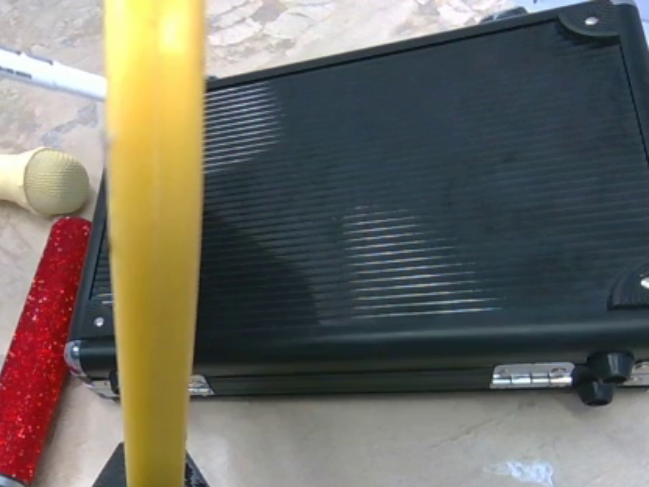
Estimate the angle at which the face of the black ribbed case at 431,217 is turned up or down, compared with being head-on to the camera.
Up by 38 deg.
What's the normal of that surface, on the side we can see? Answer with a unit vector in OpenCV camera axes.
(-0.14, -0.59, -0.80)
